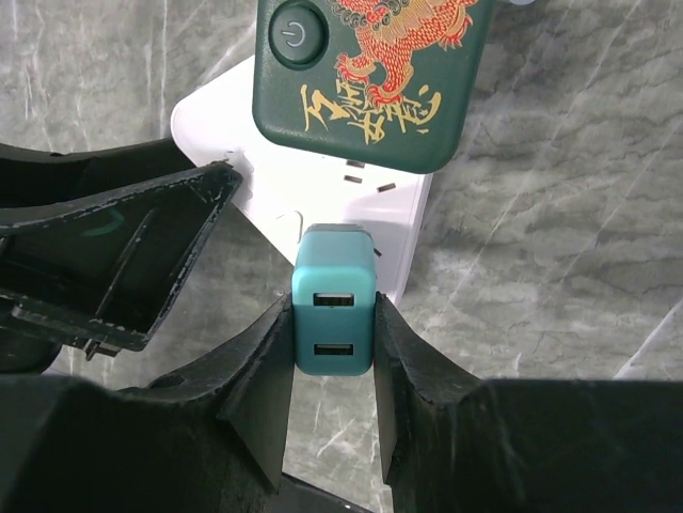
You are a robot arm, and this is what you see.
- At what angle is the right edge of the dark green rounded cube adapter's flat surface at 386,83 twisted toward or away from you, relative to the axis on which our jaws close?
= Toward by 11°
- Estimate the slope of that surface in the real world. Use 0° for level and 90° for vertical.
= 15°
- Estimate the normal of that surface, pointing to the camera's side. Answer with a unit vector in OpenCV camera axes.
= (-0.22, 0.38, -0.90)
